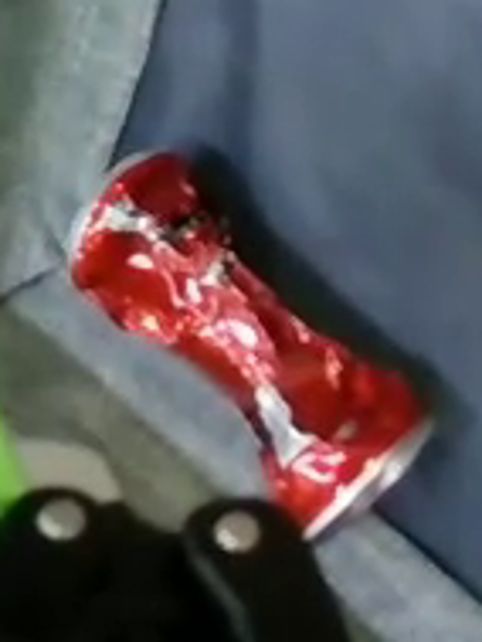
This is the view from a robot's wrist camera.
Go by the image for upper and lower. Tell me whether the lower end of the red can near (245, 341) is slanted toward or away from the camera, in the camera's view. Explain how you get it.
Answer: Ends: lower (388, 491); upper (96, 194)
Axis, upper to lower (right, down, forward): (0.69, 0.66, -0.30)
Result: Toward
